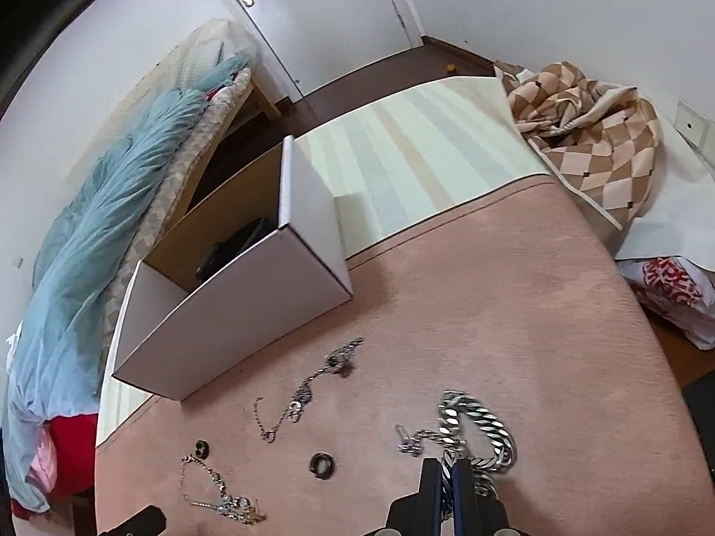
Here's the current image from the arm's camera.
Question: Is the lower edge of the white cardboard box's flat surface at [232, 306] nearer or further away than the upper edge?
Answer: Further away.

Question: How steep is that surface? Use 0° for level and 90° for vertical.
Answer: 89°.

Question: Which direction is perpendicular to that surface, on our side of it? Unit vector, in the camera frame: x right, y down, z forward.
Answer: (0.19, 0.70, -0.69)

